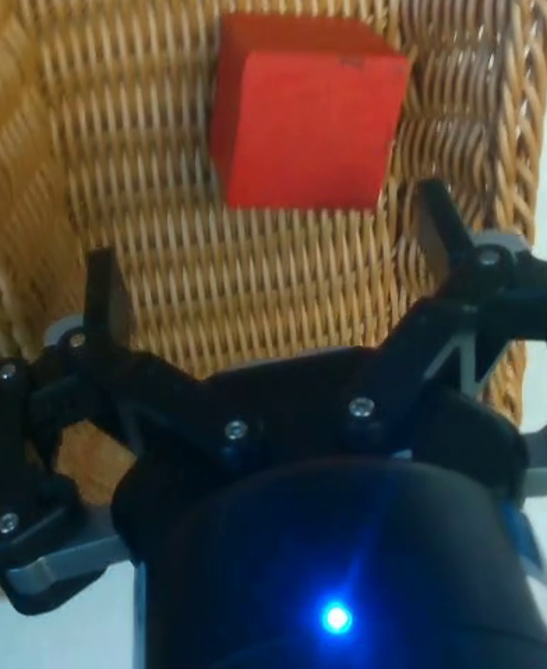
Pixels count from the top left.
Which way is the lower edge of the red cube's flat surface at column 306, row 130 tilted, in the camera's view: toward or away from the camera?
away from the camera

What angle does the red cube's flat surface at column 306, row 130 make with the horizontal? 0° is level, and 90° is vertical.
3 deg

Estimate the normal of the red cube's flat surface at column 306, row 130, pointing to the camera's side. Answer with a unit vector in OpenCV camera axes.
[0.08, 0.60, -0.79]

